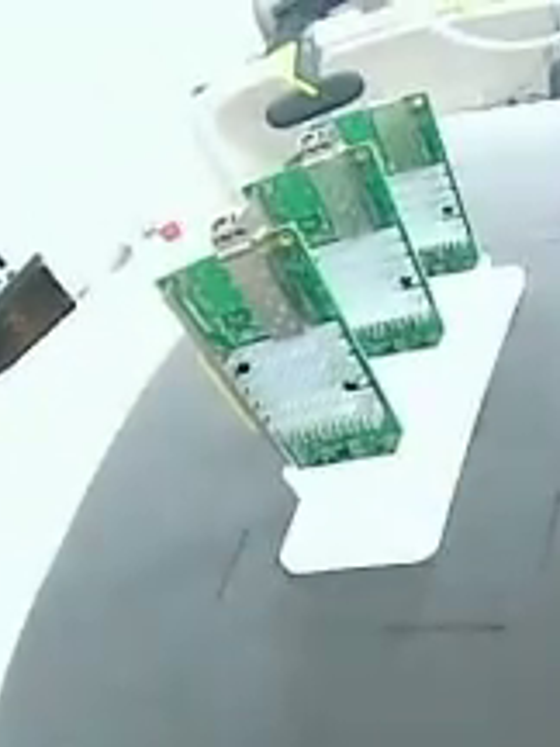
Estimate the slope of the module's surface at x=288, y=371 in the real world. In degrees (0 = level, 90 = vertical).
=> 90 deg
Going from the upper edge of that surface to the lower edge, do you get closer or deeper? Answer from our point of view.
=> deeper
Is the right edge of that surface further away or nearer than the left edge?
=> nearer
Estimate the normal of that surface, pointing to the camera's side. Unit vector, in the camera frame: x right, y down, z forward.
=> (-0.30, 0.63, -0.72)
